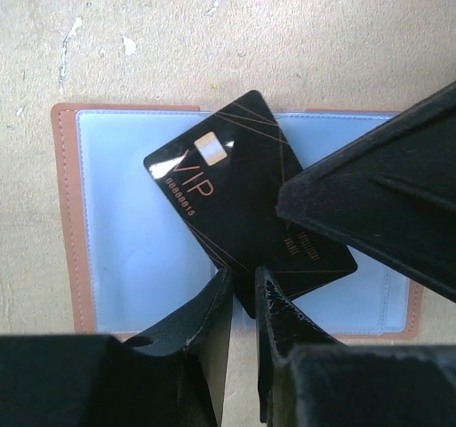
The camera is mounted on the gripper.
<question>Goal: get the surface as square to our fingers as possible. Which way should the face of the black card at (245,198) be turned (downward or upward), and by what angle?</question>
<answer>Turn it down by 35°</answer>
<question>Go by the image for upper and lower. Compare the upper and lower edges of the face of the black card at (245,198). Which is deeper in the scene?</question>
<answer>Lower</answer>
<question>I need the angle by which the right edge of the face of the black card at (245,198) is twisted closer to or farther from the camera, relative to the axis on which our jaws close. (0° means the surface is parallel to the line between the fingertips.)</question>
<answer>0°</answer>
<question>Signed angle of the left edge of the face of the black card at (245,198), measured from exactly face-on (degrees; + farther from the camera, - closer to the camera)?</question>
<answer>2</answer>
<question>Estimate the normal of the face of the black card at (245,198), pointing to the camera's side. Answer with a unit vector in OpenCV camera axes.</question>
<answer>x=-0.08, y=0.22, z=-0.97</answer>
